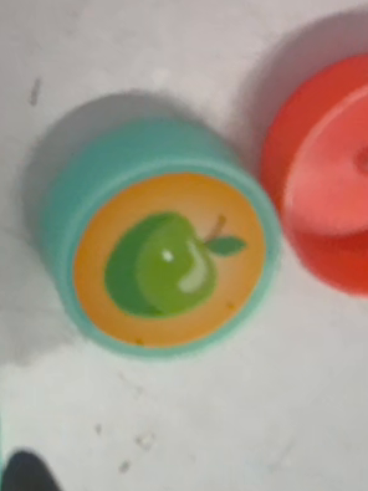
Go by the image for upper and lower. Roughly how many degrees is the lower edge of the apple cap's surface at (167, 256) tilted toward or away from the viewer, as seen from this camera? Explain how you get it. Normal (right, down, forward): x=0.31, y=0.51, z=-0.80
Result: 33° away.
